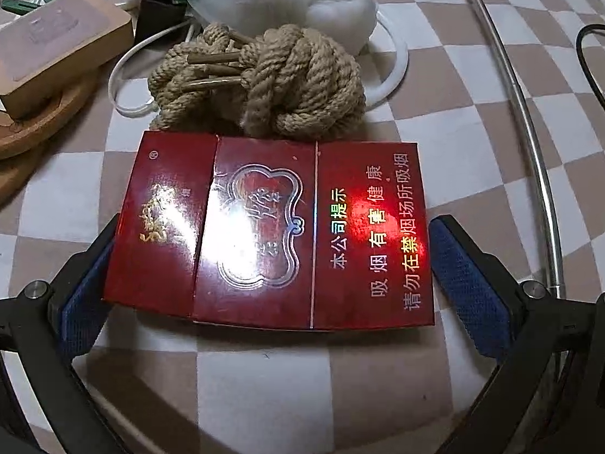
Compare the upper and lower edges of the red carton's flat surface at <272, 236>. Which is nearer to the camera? the lower edge
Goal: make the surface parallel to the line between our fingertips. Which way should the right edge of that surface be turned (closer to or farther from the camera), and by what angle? 0°
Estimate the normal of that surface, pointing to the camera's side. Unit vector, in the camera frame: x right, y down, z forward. [0.06, -0.26, -0.96]
